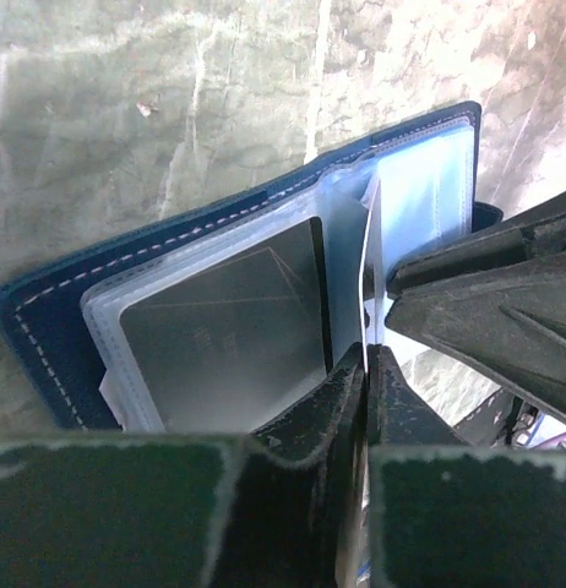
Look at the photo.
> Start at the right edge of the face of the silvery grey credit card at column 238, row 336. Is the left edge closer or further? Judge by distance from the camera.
closer
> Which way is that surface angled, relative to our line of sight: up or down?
down
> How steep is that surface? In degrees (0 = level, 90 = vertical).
4°
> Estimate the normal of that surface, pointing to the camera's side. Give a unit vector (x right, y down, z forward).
(0.69, 0.34, -0.64)
